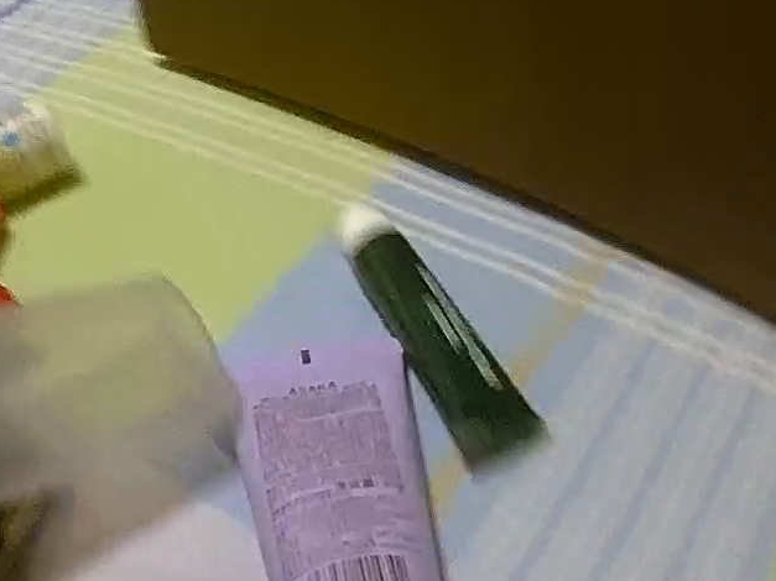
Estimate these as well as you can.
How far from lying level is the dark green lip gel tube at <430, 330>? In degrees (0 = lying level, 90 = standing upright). 7°
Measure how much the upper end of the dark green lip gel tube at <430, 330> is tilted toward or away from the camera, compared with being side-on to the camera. 29° away
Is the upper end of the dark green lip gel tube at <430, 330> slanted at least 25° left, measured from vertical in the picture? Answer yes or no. Yes
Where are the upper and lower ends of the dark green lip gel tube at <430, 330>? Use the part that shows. <347, 208> and <512, 453>
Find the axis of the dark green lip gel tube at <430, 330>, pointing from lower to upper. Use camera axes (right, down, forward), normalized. (-0.47, -0.71, 0.53)
